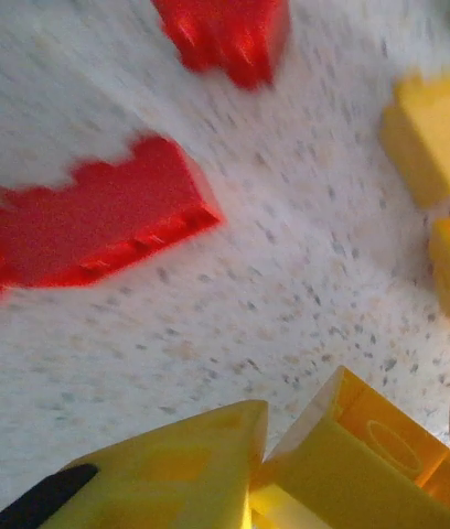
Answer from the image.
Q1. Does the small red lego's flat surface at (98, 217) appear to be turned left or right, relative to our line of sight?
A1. left

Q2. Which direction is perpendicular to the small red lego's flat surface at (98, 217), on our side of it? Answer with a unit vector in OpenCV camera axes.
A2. x=-0.18, y=-0.03, z=-0.98

